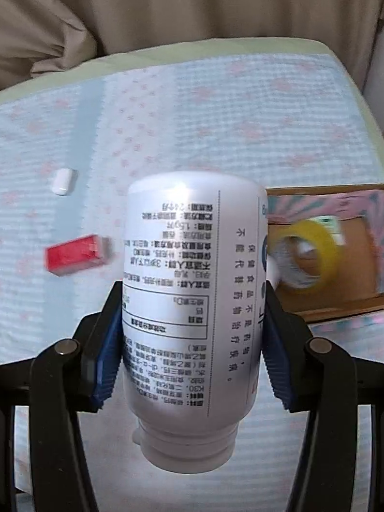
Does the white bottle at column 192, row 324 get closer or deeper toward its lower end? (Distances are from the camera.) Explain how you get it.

Ends: lower column 185, row 474; upper column 198, row 171
Axis, upper to lower (right, down, forward): (-0.04, 0.99, 0.09)
Result: Deeper.

